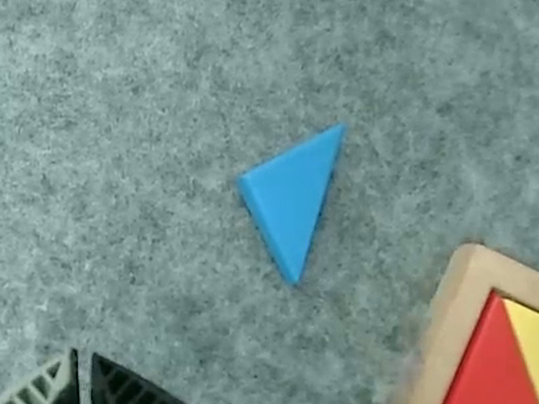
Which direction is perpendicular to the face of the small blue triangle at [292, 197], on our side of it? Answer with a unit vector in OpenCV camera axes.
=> (0.31, -0.17, -0.93)
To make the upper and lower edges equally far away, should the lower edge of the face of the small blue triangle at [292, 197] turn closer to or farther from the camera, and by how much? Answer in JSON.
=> {"turn": "farther", "degrees": 11}
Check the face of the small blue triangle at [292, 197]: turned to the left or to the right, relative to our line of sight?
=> Right.
